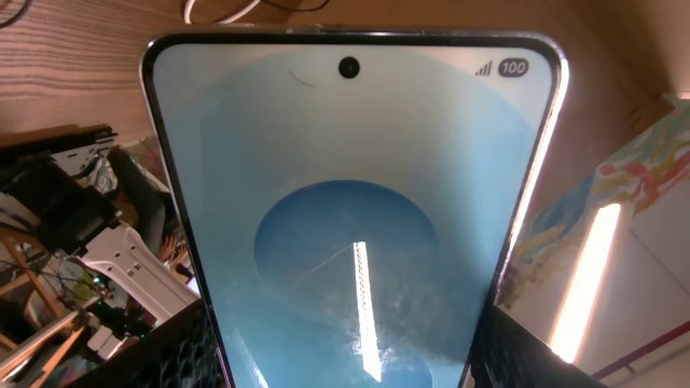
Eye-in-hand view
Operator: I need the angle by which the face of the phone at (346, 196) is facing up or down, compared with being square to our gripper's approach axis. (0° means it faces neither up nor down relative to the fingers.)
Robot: 3° down
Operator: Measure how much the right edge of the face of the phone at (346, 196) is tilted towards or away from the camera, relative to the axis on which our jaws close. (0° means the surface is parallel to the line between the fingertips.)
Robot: 1° towards
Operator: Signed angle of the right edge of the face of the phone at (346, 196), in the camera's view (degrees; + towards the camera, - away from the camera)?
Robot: 2
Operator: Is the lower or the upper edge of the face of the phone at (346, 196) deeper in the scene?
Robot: lower
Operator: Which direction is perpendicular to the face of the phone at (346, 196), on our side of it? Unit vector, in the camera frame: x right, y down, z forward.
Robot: x=-0.03, y=0.48, z=-0.87
